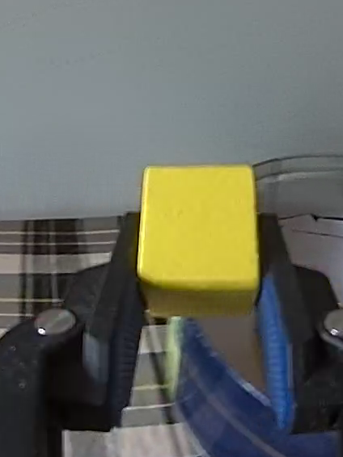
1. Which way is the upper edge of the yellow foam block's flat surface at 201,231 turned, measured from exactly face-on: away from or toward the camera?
away
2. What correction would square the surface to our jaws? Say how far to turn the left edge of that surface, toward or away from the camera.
turn it toward the camera by 3 degrees
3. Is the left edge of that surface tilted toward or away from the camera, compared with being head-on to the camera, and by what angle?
away by 2 degrees
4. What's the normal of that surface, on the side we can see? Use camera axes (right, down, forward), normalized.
(-0.08, -0.41, -0.91)
